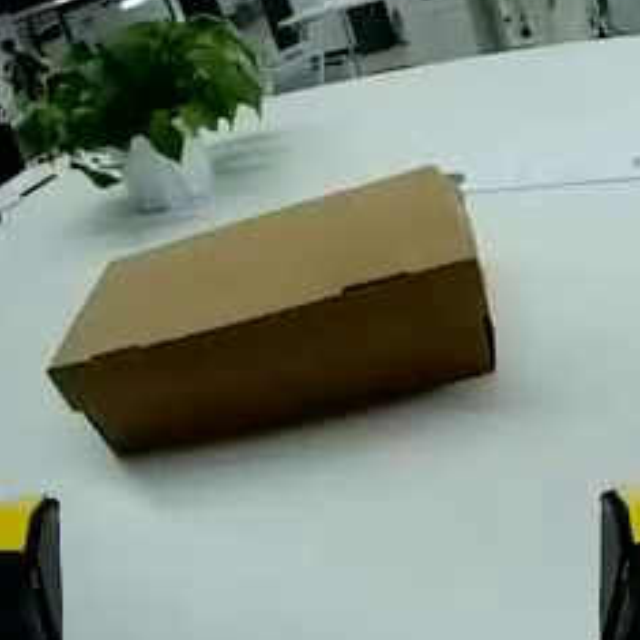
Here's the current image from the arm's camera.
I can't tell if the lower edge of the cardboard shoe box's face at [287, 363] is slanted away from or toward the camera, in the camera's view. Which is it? away
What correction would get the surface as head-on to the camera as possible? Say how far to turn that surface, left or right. turn it 4° right
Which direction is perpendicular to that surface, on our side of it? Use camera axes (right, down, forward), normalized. (0.00, 0.60, -0.80)
